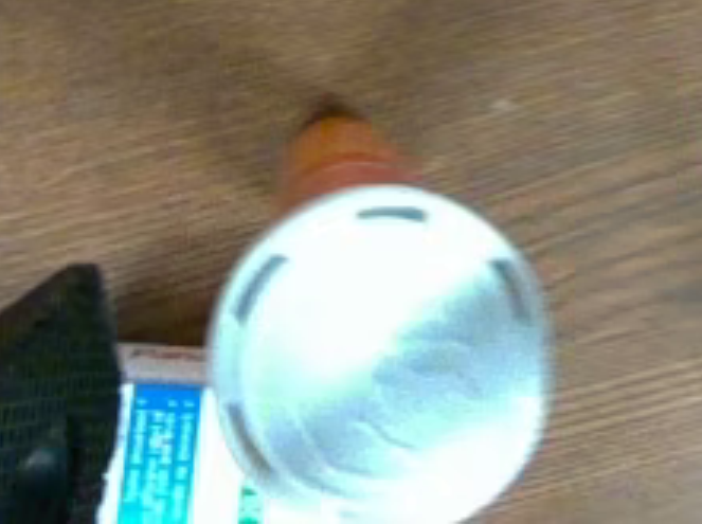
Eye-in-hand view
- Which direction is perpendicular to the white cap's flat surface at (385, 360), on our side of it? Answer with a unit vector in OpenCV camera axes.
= x=0.01, y=0.21, z=-0.98
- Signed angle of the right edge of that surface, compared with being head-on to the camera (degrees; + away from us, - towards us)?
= 3
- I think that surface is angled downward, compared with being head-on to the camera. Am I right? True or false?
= True.
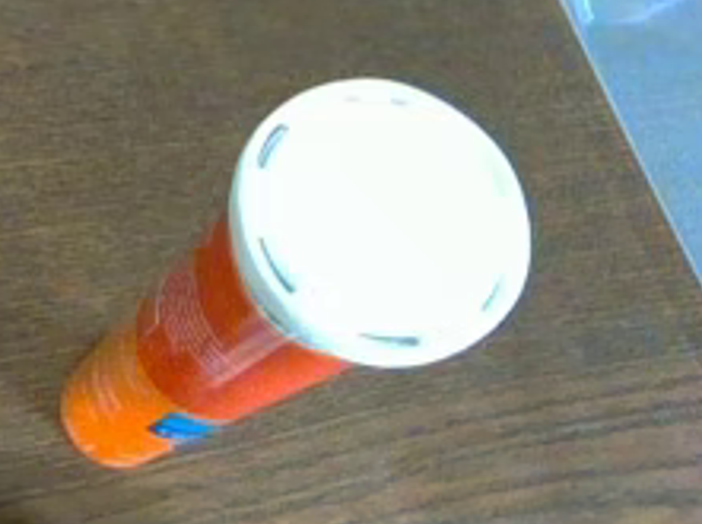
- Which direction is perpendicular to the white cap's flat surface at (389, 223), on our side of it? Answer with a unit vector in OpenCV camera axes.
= x=0.38, y=-0.29, z=-0.88
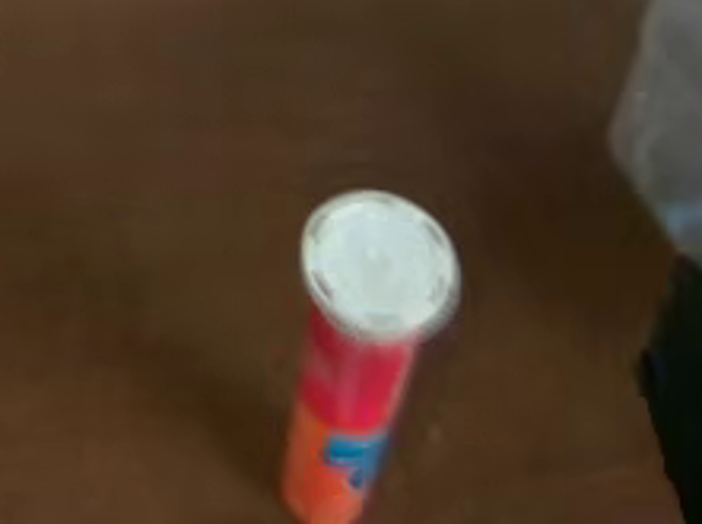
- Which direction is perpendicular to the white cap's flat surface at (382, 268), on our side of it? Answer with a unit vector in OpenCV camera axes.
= x=0.09, y=-0.48, z=-0.87
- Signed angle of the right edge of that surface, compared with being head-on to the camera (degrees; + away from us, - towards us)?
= 7
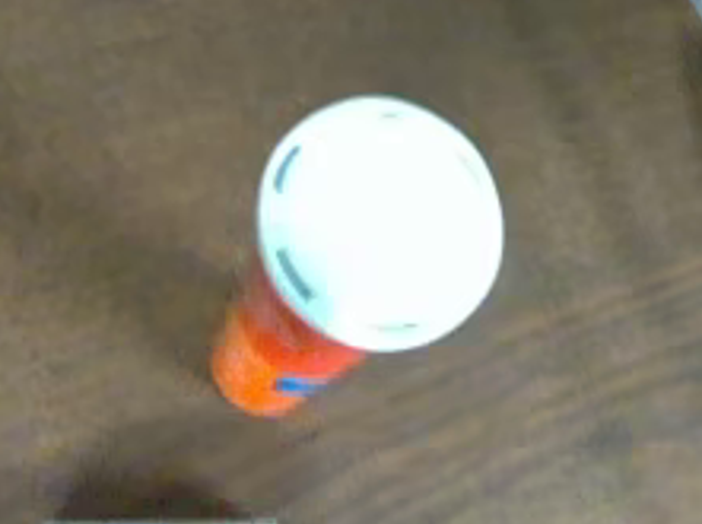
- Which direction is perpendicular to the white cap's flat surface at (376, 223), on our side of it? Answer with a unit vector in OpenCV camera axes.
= x=0.17, y=-0.21, z=-0.96
